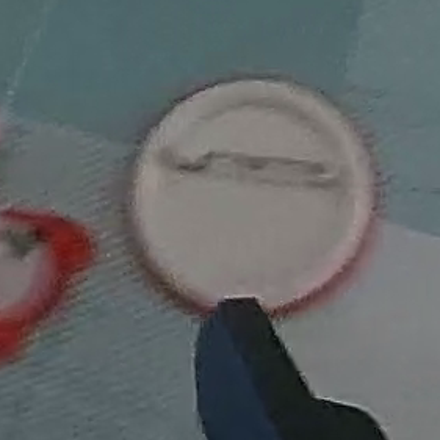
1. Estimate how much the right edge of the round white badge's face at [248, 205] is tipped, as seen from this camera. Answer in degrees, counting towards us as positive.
4
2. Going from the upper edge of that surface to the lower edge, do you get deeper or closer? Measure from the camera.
Closer.
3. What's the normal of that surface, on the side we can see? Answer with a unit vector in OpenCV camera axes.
(-0.10, -0.26, -0.96)
